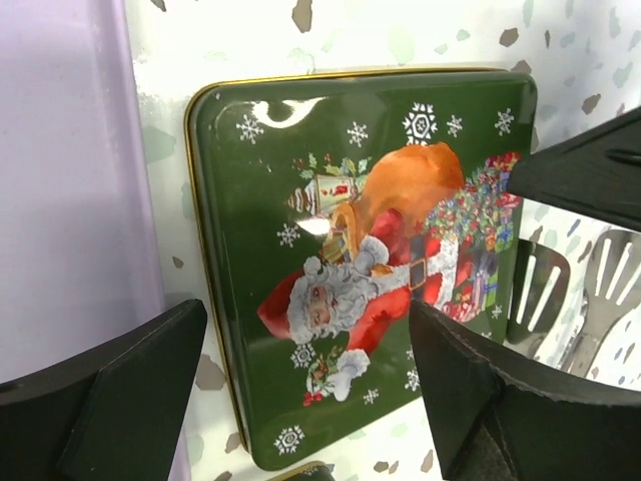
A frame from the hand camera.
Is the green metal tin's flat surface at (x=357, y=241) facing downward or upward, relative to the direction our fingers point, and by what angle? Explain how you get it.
Normal (right, down, forward): x=0.47, y=0.28, z=-0.84
Fingers: x=0.00, y=-0.74, z=0.67
Result: Upward by 29 degrees.
